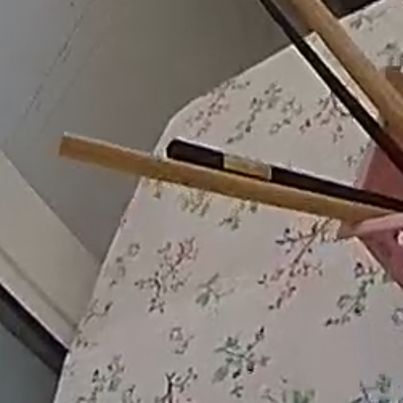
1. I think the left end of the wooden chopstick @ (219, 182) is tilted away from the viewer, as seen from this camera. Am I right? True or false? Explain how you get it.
Ends: left (58, 143); right (383, 218)
Axis, right to left (right, down, forward): (-0.93, -0.17, -0.33)
Result: False.
